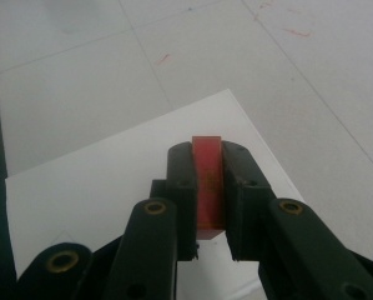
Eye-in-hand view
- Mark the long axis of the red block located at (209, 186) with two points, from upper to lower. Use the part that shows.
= (207, 136) and (212, 238)
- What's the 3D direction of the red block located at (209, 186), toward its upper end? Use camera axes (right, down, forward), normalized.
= x=-0.01, y=-0.88, z=0.48
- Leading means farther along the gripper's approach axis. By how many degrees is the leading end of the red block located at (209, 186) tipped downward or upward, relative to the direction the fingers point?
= Up by 43°.
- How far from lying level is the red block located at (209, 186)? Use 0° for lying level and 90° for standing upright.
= 3°.
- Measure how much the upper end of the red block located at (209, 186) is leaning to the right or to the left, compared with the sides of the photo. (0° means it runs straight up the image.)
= Left by 3°.
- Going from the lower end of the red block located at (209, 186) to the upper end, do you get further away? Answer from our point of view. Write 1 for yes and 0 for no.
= 1
